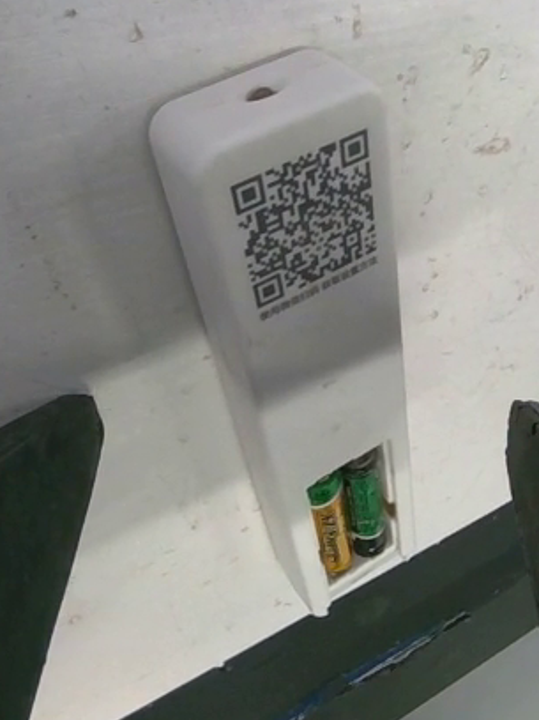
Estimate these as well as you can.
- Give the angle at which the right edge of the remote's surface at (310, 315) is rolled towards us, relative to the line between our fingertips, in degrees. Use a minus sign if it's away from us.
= -33
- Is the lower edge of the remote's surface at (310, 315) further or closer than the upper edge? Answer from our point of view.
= Further.
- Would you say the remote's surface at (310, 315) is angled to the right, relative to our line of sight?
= Yes.
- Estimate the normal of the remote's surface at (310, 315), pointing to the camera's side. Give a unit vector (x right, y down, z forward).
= [0.48, 0.58, -0.66]
